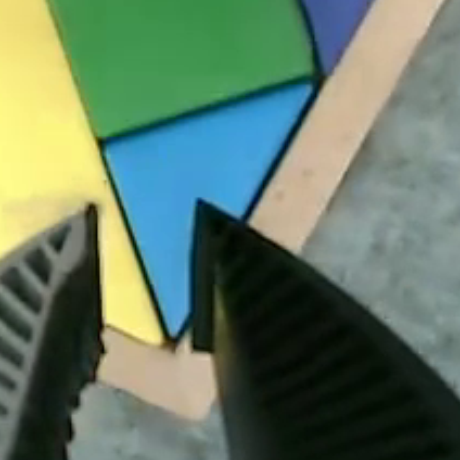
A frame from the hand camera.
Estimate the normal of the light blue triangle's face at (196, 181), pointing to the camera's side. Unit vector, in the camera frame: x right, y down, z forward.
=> (0.06, 0.42, -0.91)
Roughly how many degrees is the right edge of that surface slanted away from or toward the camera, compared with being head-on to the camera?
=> Away by 2 degrees
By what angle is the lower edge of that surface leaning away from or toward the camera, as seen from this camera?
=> Away by 22 degrees
